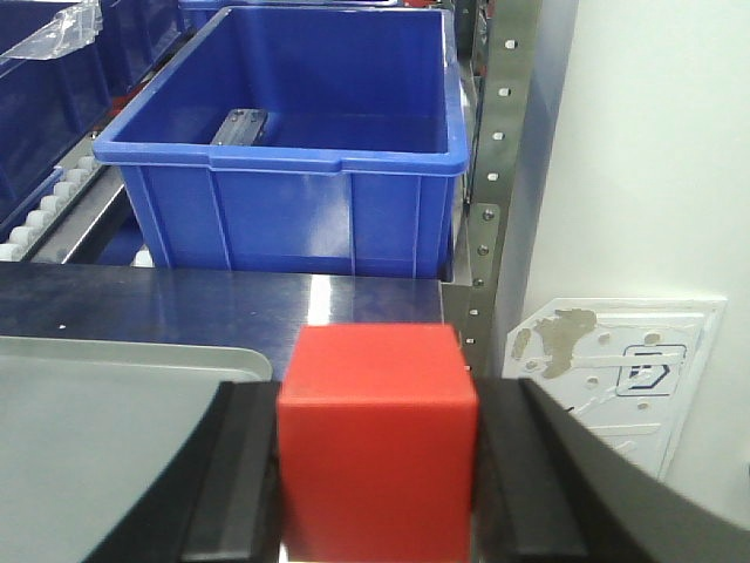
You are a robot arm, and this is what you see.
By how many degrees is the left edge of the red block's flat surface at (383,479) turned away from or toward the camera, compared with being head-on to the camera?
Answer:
8 deg toward
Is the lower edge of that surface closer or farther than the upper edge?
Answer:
farther
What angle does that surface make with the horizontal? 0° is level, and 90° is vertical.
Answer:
84 deg
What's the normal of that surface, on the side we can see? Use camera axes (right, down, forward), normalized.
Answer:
x=0.09, y=0.44, z=-0.90
